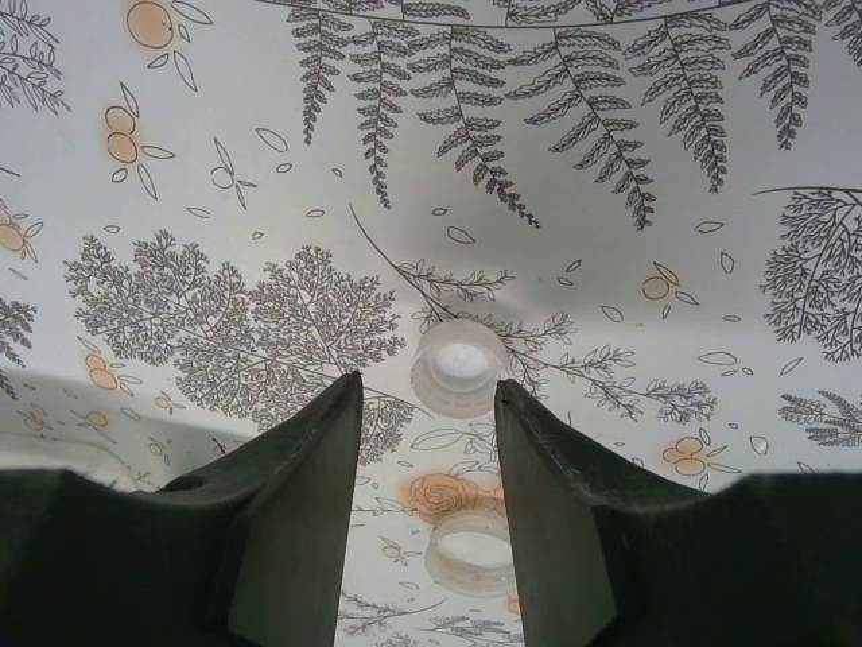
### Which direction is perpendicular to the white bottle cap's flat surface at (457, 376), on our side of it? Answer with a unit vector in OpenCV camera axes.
[-0.09, 0.39, -0.92]

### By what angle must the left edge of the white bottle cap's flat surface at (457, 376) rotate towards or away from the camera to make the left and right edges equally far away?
turn it 3° towards the camera

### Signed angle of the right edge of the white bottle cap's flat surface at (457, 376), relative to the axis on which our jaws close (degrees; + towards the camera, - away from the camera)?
4

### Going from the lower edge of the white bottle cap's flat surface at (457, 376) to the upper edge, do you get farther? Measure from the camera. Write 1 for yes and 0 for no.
0

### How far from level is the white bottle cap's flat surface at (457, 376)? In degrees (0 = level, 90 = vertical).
8°

